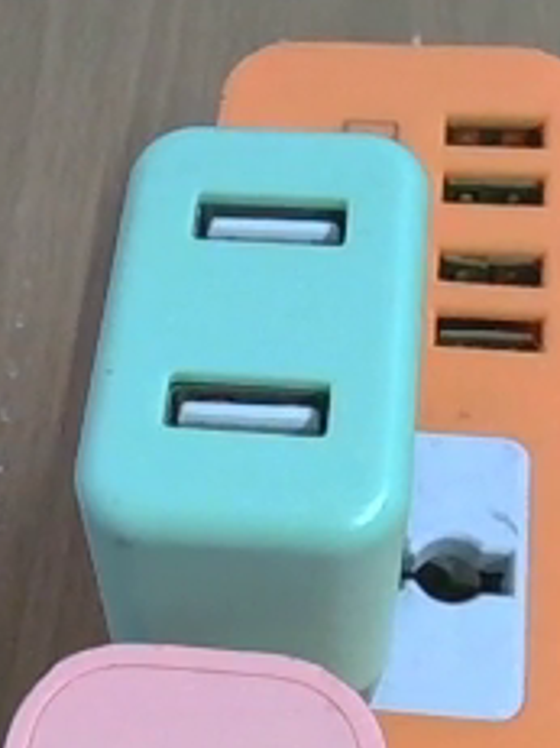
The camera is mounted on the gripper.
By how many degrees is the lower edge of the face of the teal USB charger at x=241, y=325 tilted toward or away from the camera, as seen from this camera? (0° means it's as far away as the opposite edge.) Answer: toward the camera by 35 degrees
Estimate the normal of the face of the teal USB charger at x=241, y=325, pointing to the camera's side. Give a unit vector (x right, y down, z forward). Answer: x=0.02, y=-0.54, z=-0.84
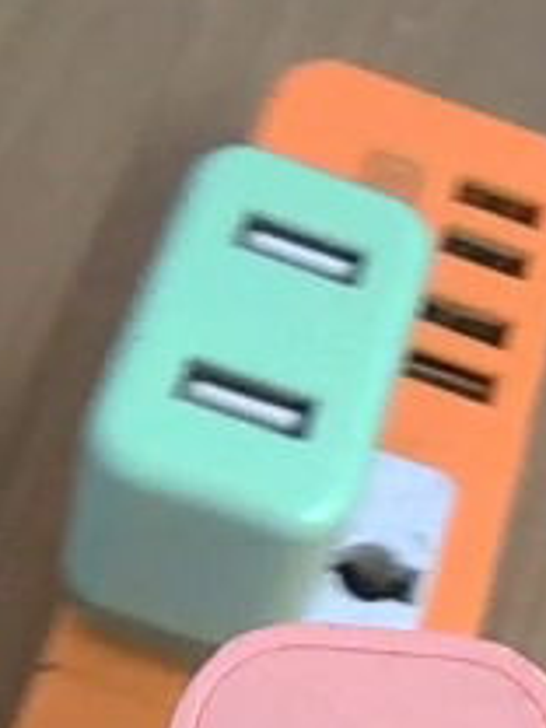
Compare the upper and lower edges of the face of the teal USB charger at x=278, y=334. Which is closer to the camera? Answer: the lower edge
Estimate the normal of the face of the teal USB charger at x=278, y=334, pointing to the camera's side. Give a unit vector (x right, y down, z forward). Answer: x=0.14, y=-0.51, z=-0.85
